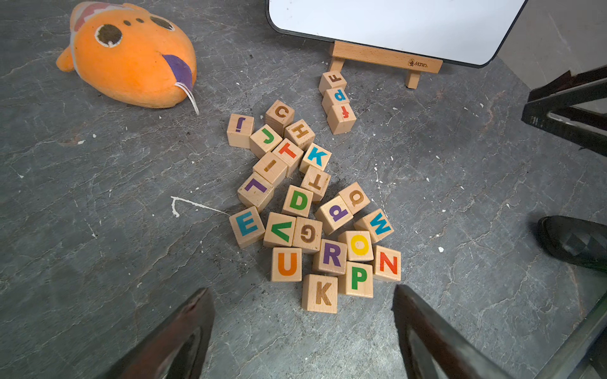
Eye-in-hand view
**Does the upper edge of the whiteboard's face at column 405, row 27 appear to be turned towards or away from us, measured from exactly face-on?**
Towards us

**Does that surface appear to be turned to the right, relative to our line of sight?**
Yep

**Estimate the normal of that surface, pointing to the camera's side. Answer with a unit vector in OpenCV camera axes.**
(0.21, 0.65, -0.73)

